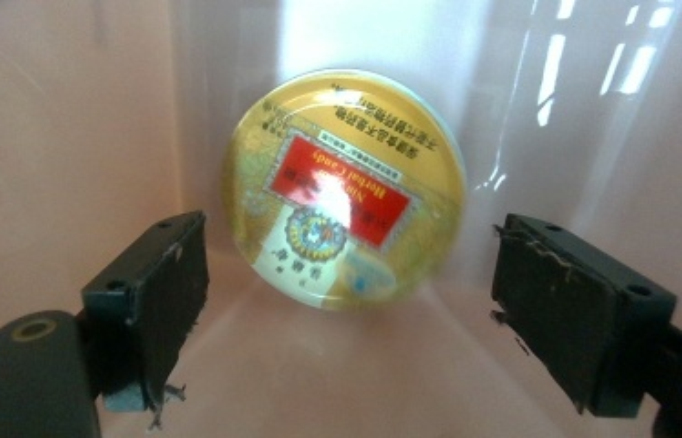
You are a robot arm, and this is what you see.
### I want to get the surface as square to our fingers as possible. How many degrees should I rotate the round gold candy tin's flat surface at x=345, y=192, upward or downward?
Turn it up by 2 degrees.

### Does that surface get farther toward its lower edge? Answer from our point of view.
Yes.

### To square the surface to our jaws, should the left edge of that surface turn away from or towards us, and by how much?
Turn it towards us by 9 degrees.

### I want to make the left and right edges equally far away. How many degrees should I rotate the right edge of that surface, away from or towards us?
Turn it away from us by 4 degrees.

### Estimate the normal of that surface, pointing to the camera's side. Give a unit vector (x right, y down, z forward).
[-0.08, 0.34, -0.94]

